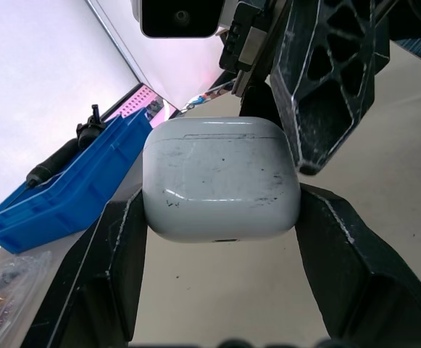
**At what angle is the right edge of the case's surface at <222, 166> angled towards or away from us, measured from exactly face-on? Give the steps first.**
Normal (right, down, forward): [0.05, -0.47, -0.88]
Result: away by 6°

